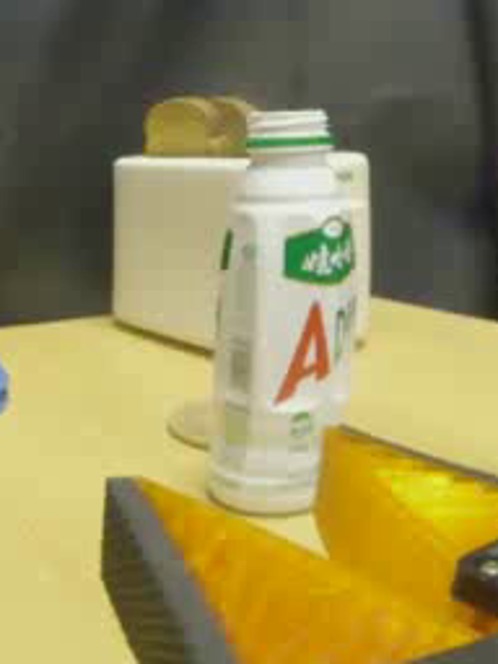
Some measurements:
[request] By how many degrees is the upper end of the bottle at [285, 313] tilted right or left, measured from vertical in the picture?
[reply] 5 deg right
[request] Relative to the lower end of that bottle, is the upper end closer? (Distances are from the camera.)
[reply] yes
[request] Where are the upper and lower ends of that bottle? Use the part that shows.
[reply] [291, 110] and [258, 514]
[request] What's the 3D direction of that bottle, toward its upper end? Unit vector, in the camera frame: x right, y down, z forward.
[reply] (0.05, -0.97, -0.26)
